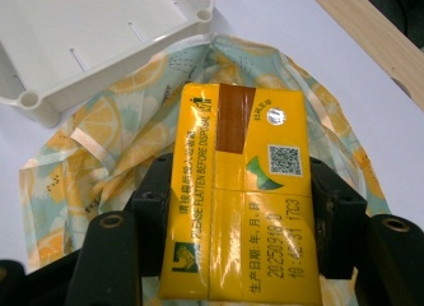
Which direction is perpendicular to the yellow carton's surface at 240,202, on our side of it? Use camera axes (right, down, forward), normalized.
x=0.04, y=-0.39, z=-0.92
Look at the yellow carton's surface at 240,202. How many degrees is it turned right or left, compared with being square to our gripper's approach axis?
1 degree right
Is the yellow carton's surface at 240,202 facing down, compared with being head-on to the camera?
no
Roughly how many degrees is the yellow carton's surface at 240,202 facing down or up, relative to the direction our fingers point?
40 degrees up
